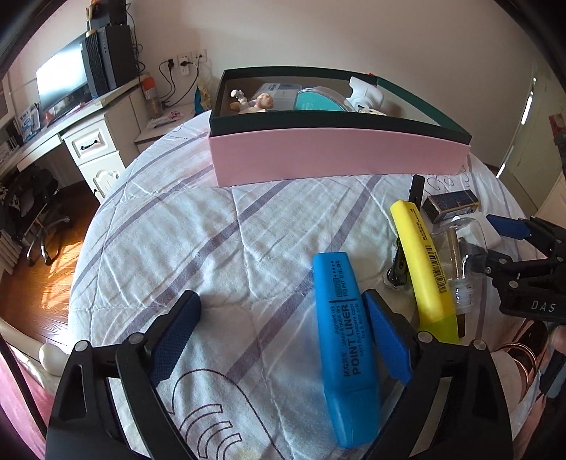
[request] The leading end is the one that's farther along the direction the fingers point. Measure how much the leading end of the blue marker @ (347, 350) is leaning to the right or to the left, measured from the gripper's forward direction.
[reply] 2 deg left.
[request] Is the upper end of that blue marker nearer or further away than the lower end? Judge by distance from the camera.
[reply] Further away.
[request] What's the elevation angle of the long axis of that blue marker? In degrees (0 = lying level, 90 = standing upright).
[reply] 7 deg.
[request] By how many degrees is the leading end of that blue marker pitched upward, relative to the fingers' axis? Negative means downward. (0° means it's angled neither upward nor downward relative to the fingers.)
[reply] 30
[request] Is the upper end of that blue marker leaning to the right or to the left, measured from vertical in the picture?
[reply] Left.
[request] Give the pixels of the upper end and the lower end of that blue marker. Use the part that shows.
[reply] (327, 251) and (359, 446)
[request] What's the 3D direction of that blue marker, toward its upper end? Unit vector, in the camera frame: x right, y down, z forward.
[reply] (-0.05, -0.70, 0.72)
